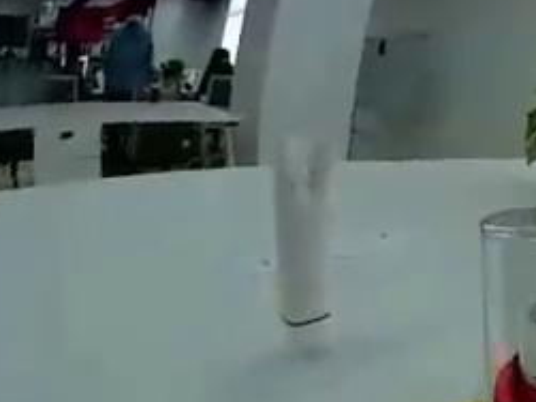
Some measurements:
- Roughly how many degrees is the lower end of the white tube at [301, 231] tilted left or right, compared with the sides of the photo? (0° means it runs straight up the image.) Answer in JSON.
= {"direction": "left", "degrees": 1}
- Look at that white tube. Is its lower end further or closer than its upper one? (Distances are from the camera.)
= further
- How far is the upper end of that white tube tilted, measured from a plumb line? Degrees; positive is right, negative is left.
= 0
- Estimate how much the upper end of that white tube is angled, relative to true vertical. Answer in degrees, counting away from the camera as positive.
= 5
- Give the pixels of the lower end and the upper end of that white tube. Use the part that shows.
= [303, 326] and [306, 136]
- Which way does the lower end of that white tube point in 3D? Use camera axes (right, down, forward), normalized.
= [-0.03, 0.99, 0.16]
